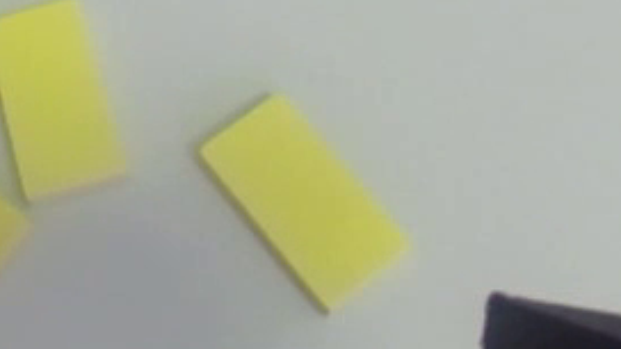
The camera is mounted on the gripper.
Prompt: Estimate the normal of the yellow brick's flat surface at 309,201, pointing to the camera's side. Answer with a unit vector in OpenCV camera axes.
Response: x=0.06, y=-0.33, z=-0.94

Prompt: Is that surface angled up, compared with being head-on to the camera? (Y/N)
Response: Y

